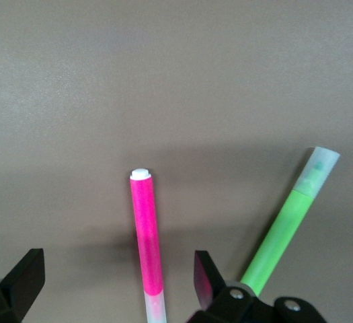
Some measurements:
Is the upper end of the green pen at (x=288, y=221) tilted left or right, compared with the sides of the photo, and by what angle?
30 degrees right
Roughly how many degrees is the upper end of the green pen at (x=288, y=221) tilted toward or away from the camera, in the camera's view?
6 degrees toward the camera
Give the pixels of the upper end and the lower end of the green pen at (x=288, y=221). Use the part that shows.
(x=329, y=149) and (x=248, y=289)
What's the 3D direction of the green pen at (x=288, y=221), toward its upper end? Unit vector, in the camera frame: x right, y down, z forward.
(0.43, -0.90, -0.08)
